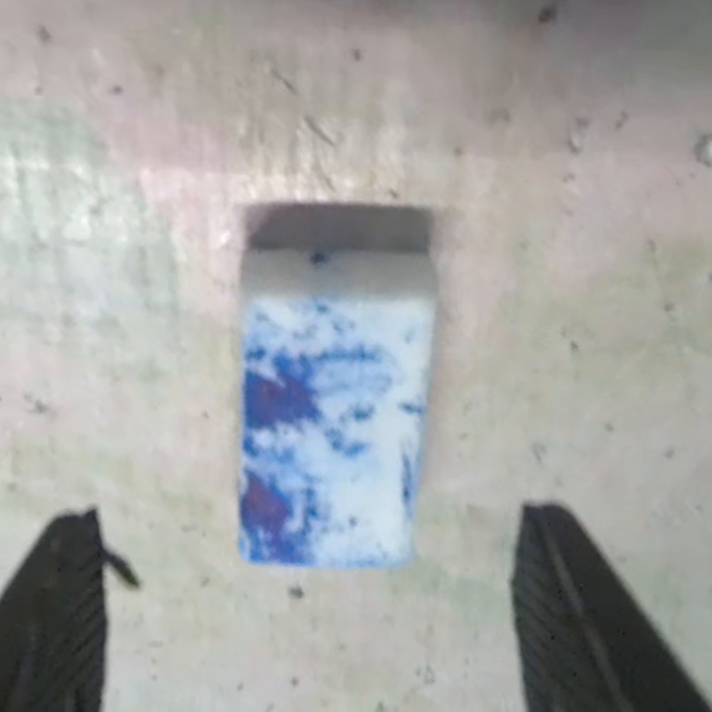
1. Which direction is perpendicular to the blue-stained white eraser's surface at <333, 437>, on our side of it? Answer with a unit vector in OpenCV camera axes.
x=0.09, y=0.65, z=-0.76
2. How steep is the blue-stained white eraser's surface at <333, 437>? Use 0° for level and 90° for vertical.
2 degrees
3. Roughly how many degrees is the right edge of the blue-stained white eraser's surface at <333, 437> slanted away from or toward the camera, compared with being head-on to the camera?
5 degrees away
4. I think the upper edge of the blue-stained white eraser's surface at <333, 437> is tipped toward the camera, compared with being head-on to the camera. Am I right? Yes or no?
yes
